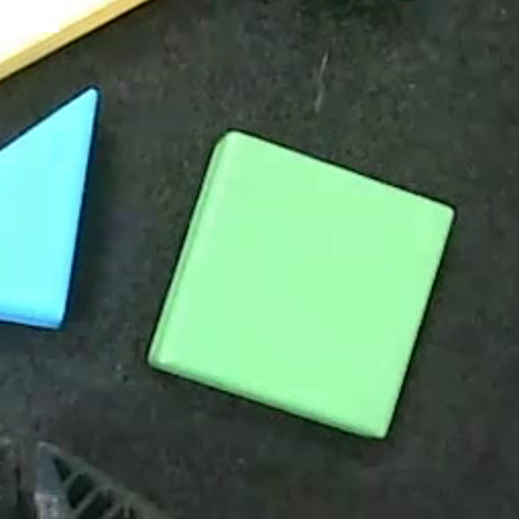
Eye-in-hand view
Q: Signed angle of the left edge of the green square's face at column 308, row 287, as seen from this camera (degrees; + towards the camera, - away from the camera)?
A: 18
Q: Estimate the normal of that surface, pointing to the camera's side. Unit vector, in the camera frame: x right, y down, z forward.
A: x=0.25, y=-0.15, z=-0.96
